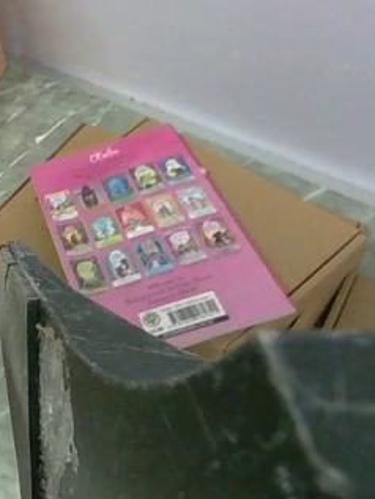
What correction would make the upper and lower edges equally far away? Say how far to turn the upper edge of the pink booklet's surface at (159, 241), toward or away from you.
Turn it 37° toward me

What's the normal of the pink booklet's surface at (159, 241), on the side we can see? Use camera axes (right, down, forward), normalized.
x=-0.02, y=-0.59, z=-0.81

